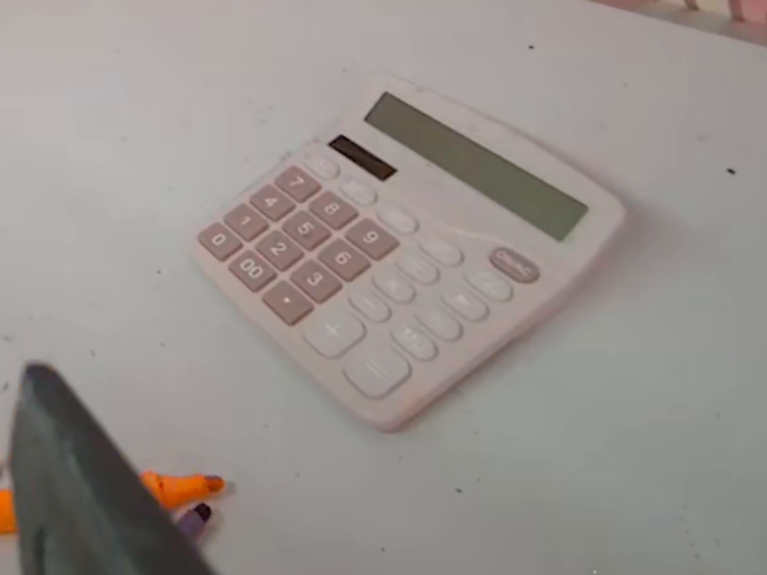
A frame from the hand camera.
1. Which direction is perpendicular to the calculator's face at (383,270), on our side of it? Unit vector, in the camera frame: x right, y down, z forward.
(-0.06, -0.57, -0.82)
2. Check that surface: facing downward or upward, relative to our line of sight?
up
